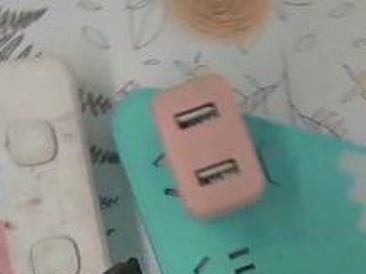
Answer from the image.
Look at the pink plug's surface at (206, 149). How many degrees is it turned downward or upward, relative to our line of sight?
up by 8°
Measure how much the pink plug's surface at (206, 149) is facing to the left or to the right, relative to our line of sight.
right by 3°
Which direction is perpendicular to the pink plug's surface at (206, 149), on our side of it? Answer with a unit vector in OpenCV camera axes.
(0.02, -0.16, -0.99)
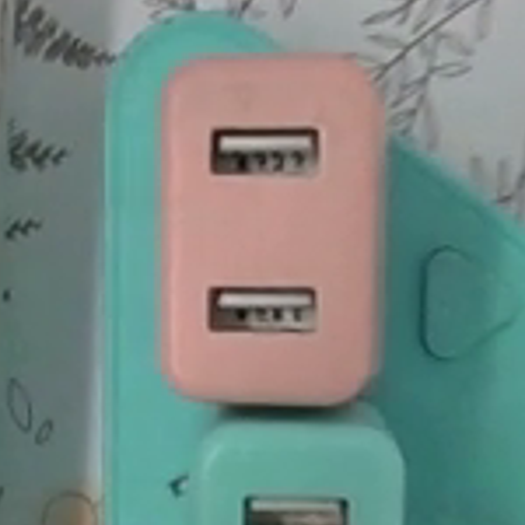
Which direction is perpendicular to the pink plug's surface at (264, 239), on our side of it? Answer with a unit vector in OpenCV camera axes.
(-0.03, 0.01, -1.00)
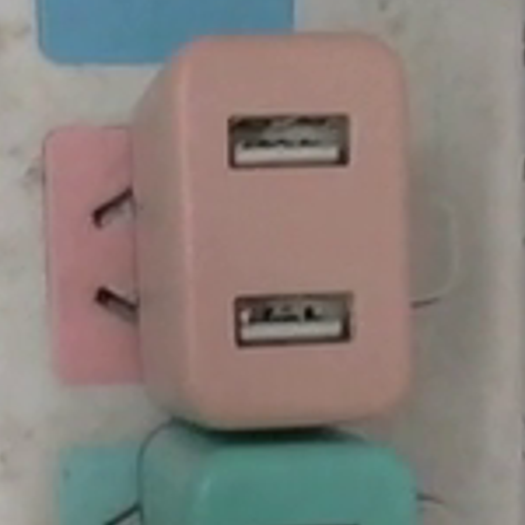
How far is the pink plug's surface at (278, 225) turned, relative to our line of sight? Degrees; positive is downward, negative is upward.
-4
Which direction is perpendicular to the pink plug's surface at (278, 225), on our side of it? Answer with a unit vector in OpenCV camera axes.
(0.16, -0.05, -0.99)
